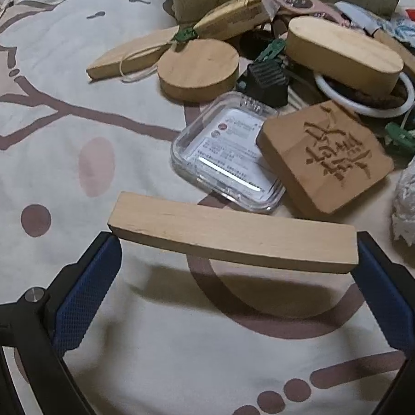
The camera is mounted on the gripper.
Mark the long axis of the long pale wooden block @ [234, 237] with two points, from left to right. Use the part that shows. [110, 209] and [359, 254]
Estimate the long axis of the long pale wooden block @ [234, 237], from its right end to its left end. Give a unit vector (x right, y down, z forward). x=-0.97, y=-0.18, z=0.18
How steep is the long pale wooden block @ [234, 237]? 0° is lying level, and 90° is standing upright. 2 degrees
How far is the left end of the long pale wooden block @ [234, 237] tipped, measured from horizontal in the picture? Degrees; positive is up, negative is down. 10
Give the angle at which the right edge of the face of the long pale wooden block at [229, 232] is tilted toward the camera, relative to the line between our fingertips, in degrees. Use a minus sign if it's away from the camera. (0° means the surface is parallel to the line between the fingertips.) 1
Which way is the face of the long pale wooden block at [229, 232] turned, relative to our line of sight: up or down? up
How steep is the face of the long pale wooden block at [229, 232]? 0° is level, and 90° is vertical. 4 degrees
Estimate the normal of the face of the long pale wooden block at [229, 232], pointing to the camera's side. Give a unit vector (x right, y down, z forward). x=-0.07, y=-0.51, z=-0.86
